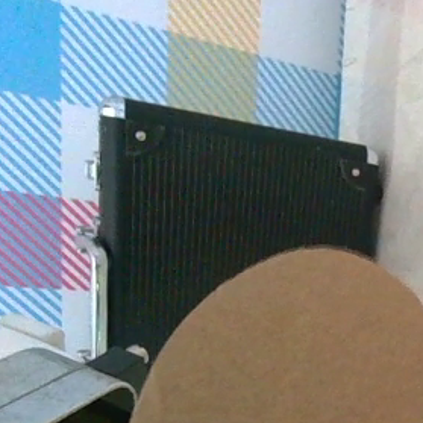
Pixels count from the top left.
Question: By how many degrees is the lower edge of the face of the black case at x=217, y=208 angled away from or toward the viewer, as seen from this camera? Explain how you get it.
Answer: Normal (right, down, forward): (0.18, 0.07, -0.98)
Result: 4° away from the viewer

